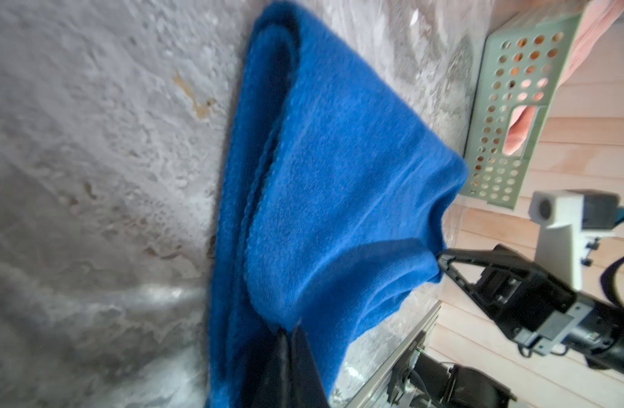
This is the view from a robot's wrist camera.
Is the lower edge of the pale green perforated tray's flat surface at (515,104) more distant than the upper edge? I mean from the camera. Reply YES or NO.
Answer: YES
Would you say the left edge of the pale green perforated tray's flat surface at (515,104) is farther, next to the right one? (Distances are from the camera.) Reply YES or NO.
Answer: YES
